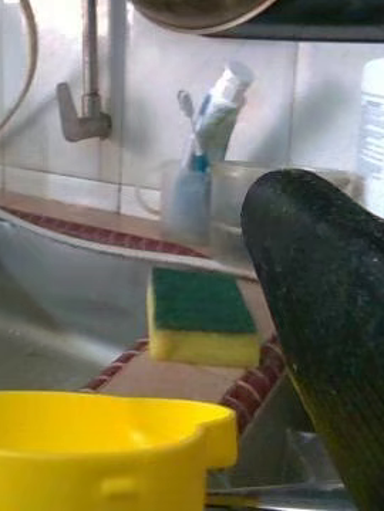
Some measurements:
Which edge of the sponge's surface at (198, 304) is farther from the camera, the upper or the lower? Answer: the upper edge
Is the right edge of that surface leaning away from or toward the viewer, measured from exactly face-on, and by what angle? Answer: away from the viewer by 6 deg
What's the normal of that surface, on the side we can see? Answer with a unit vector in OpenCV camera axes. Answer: x=0.03, y=-0.92, z=-0.38
